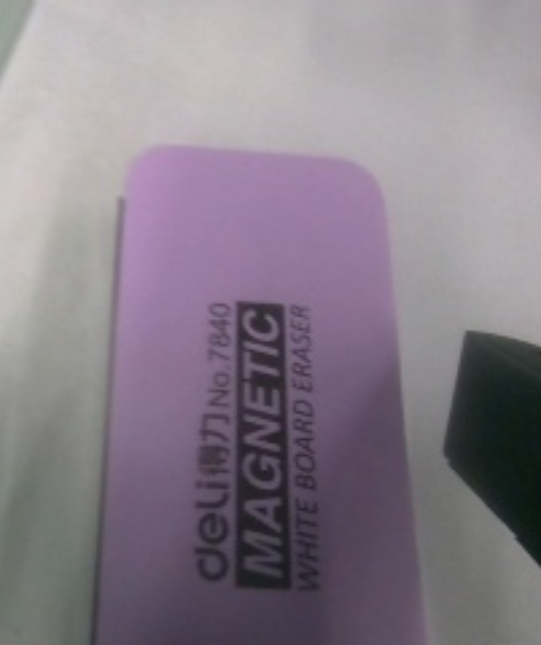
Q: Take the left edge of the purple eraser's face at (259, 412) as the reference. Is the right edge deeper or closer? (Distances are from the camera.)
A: deeper
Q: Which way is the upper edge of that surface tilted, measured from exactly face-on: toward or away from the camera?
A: away
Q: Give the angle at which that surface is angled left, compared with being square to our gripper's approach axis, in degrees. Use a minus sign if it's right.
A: -4
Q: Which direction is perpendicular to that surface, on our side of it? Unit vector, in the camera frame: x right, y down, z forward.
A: x=0.27, y=-0.31, z=-0.91
